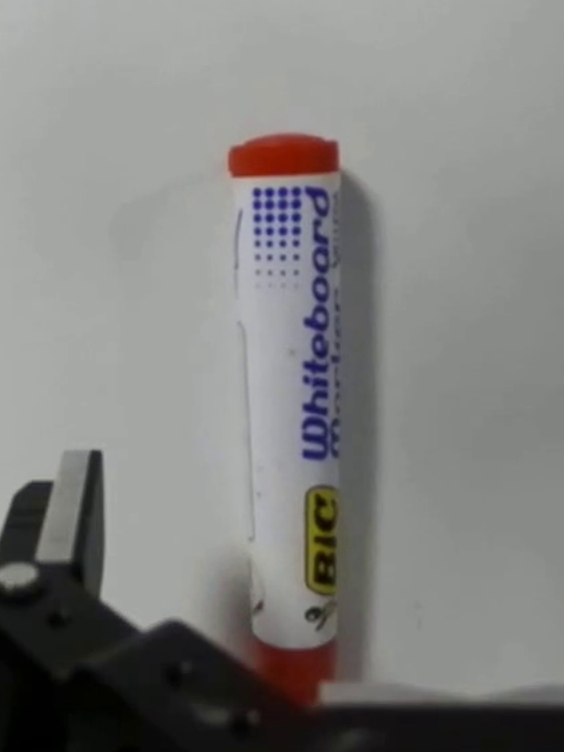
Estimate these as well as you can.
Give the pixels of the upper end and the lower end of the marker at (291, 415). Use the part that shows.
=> (285, 133) and (298, 703)
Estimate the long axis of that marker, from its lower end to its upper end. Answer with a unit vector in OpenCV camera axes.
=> (-0.02, -0.96, -0.28)
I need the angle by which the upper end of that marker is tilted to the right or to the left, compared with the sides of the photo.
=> To the left by 1°.
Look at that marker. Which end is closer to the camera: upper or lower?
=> The upper end.
